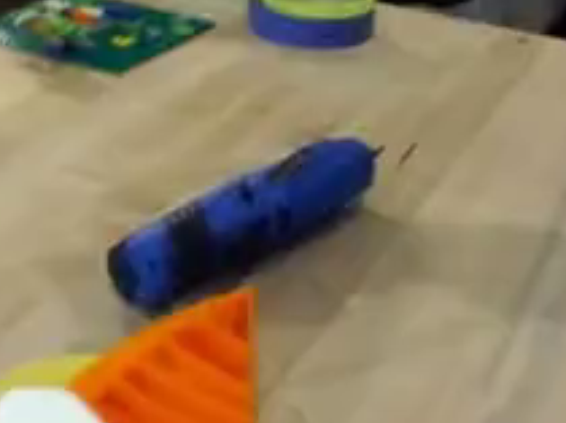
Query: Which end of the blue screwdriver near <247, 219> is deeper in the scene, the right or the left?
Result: right
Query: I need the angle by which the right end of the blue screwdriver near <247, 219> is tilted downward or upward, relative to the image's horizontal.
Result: 28° up
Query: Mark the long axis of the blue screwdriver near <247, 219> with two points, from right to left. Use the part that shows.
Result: <379, 150> and <116, 288>
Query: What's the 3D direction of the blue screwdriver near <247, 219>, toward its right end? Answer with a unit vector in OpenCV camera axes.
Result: [0.68, -0.36, 0.64]
